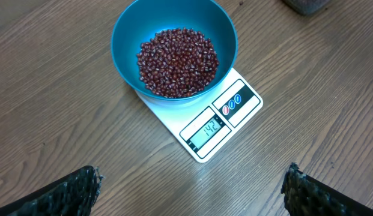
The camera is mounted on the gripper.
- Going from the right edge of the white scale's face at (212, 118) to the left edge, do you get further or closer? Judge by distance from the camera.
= closer
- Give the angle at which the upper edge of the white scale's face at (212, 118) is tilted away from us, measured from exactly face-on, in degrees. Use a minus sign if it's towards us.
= 8
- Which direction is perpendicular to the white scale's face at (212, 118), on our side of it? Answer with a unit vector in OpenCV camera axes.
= [0.09, -0.18, -0.98]
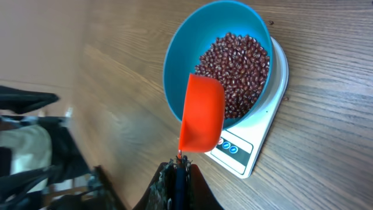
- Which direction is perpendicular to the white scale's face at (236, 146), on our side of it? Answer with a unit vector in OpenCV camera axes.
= [-0.70, 0.03, -0.72]
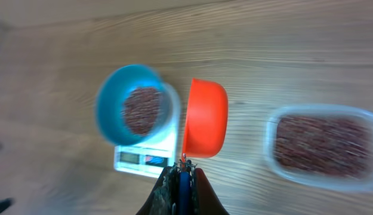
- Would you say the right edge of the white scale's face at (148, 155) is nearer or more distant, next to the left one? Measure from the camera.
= nearer
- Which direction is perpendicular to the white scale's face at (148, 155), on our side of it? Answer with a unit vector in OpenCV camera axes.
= [-0.37, -0.09, -0.93]
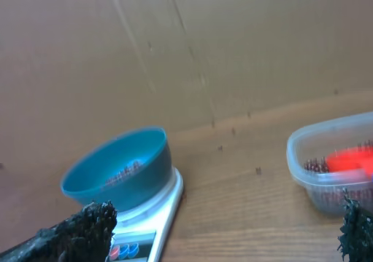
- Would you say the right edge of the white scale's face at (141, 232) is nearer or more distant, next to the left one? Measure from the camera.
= nearer
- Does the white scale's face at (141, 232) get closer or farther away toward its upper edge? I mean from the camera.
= farther away
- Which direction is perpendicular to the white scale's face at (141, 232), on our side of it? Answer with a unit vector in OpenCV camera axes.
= [-0.35, -0.81, -0.46]
